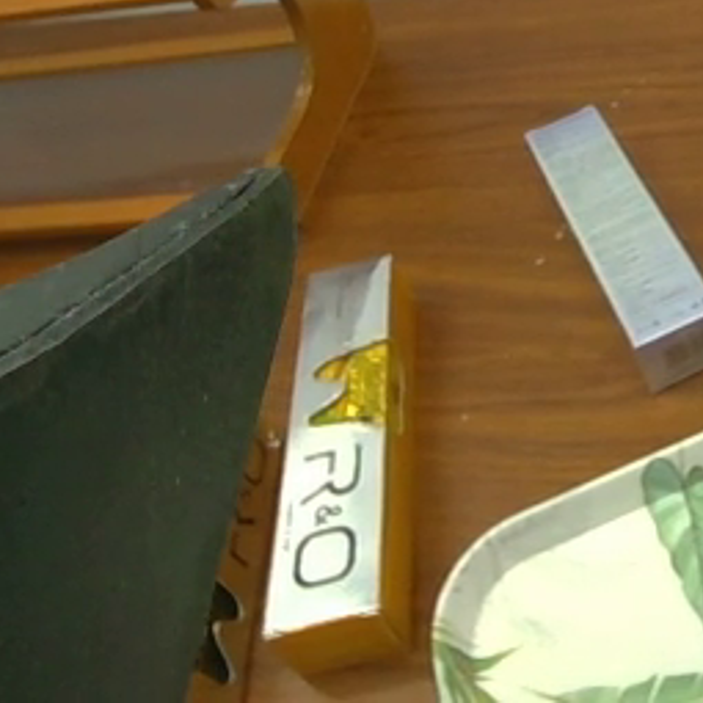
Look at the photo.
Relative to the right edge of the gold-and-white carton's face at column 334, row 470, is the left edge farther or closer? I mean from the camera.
Farther.
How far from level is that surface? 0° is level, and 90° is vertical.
1 deg.
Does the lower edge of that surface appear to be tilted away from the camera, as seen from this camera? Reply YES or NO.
NO
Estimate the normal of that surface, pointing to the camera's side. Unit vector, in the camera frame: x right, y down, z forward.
x=-0.37, y=-0.59, z=-0.72
